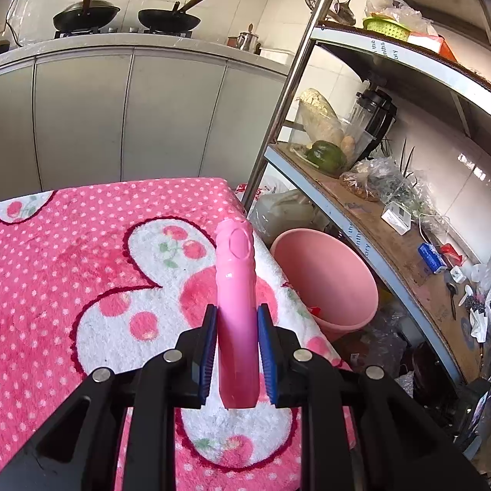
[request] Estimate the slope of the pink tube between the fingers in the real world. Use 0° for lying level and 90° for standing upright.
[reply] 18 degrees
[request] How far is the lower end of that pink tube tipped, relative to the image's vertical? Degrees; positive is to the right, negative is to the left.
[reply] 1
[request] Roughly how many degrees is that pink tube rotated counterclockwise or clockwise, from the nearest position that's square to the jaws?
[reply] CCW by 2 degrees
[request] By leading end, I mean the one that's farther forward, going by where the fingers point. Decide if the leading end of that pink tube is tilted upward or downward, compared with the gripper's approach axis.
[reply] up
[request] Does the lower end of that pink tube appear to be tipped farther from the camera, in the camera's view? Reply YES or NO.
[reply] NO
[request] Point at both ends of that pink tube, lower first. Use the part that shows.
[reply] (238, 408) and (235, 218)
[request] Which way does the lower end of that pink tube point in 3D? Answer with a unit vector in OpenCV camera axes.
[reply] [0.03, 0.87, -0.48]
